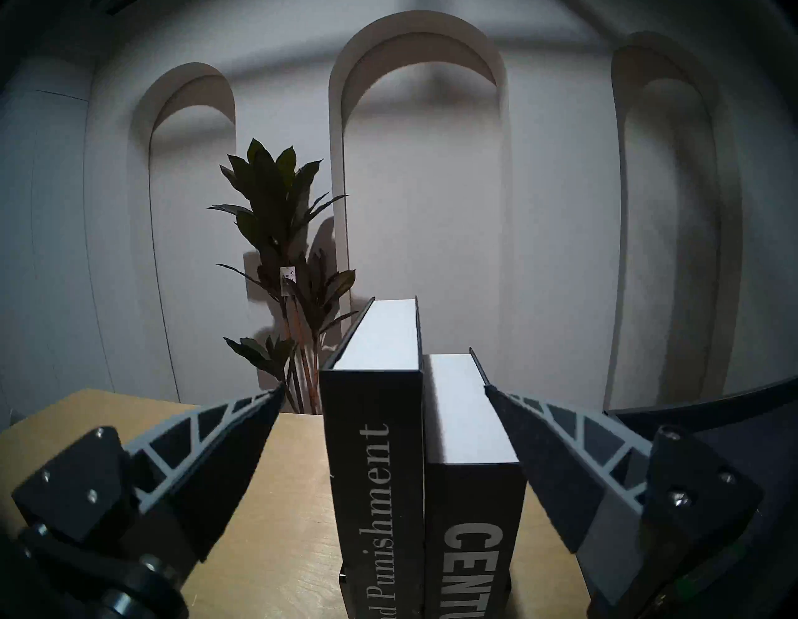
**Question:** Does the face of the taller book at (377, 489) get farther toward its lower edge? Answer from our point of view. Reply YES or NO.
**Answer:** YES

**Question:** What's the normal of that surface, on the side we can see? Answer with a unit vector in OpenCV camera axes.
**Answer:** [-0.06, 0.21, -0.98]

